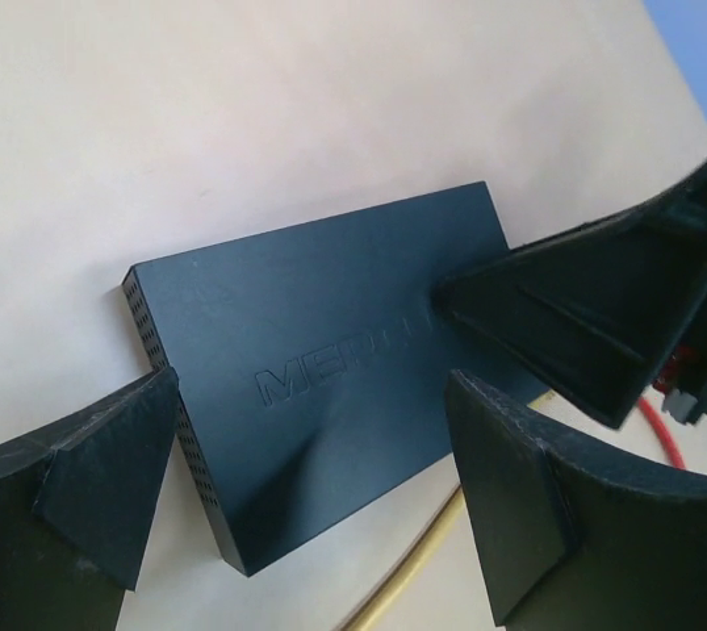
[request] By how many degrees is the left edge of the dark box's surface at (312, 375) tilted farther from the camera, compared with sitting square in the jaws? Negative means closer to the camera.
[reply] -30
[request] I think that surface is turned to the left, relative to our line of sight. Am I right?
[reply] No.
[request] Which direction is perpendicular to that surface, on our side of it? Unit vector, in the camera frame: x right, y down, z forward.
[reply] [0.53, -0.16, -0.83]
